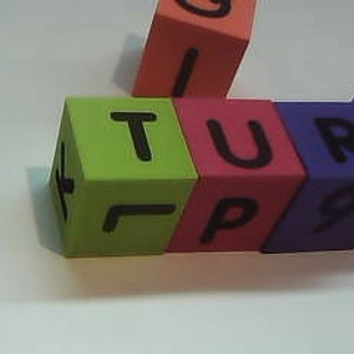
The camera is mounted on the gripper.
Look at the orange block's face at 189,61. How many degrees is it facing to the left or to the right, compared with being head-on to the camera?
left by 8 degrees
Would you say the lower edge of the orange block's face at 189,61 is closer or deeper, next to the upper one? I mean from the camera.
deeper
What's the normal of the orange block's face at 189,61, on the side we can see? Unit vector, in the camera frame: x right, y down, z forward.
x=-0.13, y=0.63, z=-0.77
